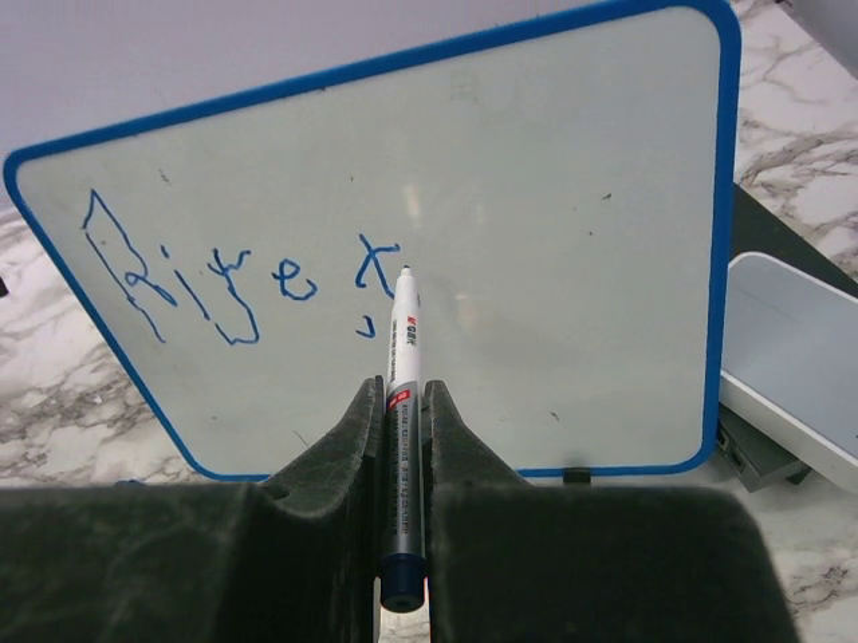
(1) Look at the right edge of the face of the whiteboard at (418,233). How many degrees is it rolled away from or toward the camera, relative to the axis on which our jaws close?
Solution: 10 degrees toward.
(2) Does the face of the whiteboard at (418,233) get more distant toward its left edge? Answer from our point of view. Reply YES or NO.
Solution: YES
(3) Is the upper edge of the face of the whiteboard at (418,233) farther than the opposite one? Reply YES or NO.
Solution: NO
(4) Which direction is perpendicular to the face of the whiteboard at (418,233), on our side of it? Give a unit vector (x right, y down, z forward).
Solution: [-0.18, 0.54, -0.82]
